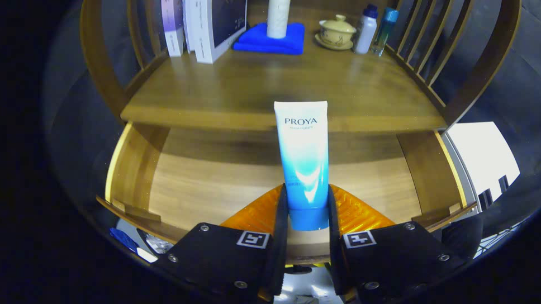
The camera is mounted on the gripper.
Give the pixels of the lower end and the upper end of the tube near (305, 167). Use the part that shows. (309, 231) and (301, 101)
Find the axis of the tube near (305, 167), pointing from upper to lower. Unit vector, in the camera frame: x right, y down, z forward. x=0.06, y=0.98, z=0.21
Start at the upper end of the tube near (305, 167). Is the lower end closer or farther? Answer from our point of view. Farther
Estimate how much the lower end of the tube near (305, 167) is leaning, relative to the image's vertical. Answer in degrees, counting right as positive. 3
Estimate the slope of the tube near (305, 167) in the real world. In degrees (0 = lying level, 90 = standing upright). 38°
